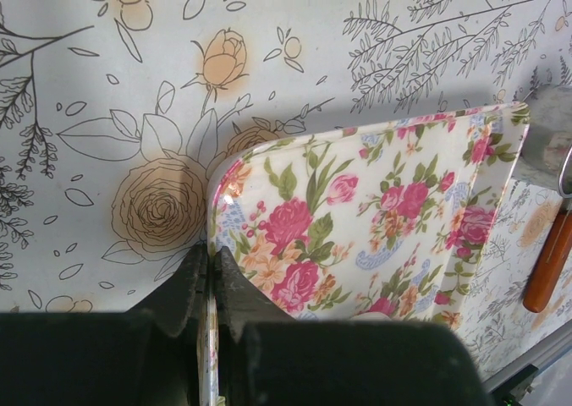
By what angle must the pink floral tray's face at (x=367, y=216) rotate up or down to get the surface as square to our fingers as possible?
Turn it 25° down.
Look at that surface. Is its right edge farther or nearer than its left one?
Farther.
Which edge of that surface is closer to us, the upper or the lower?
The upper edge.
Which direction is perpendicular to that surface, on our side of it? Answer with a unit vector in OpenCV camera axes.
[0.62, 0.36, -0.70]
